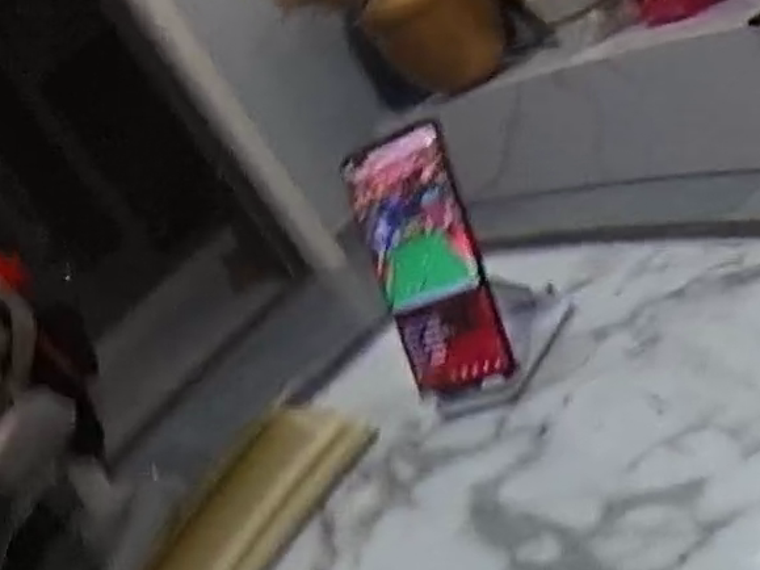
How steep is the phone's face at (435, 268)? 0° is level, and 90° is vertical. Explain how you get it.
Normal (right, down, forward): [-0.60, 0.23, -0.77]
Up: [-0.55, -0.79, -0.26]
Result: 70°
